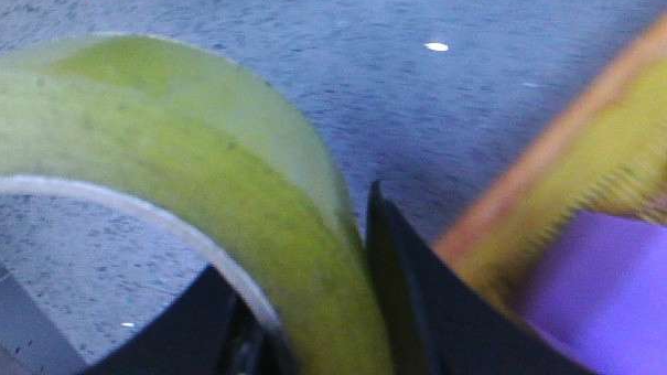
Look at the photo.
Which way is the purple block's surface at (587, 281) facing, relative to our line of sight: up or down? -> up
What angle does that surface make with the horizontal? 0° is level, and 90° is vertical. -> 84 degrees
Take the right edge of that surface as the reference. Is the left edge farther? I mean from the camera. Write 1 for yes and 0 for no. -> 1
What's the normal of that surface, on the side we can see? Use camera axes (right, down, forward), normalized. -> (-0.74, -0.65, -0.16)
